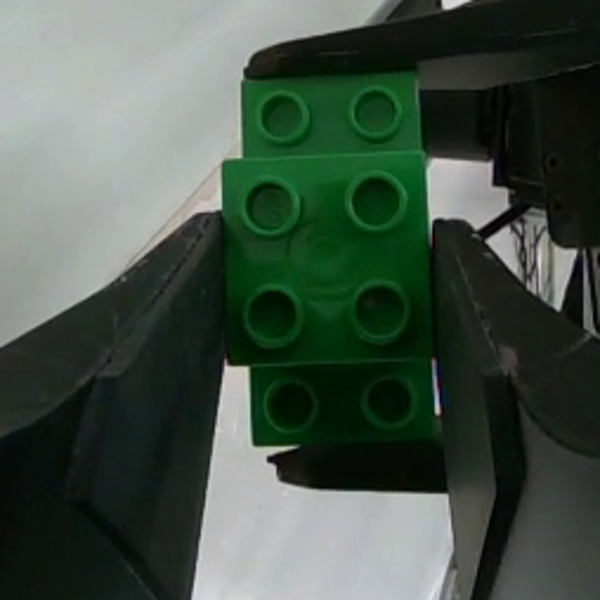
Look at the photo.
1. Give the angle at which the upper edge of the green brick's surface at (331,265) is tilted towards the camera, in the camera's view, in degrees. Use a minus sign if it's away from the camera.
7
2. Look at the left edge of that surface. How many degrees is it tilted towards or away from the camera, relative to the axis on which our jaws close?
1 deg away.
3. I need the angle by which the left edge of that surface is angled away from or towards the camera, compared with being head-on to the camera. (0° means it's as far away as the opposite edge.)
5 deg away.
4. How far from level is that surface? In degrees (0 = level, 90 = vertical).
71 deg.
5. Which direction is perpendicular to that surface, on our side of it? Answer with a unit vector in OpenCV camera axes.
(-0.11, 0.17, -0.98)
